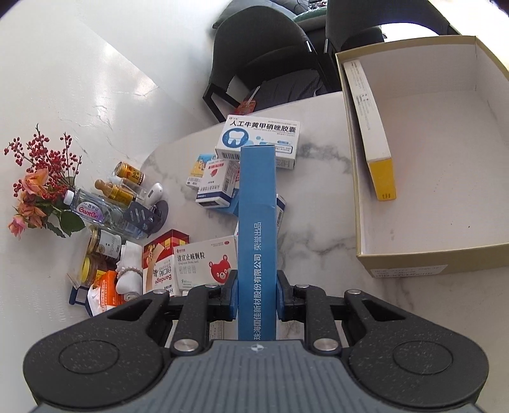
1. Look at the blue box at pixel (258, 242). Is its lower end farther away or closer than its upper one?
closer
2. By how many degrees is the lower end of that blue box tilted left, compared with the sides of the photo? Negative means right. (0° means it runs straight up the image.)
0
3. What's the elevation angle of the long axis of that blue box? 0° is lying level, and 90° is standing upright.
9 degrees
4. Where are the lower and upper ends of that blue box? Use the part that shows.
(258, 340) and (257, 144)
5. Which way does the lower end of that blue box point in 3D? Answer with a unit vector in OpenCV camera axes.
(0.00, 0.96, -0.29)
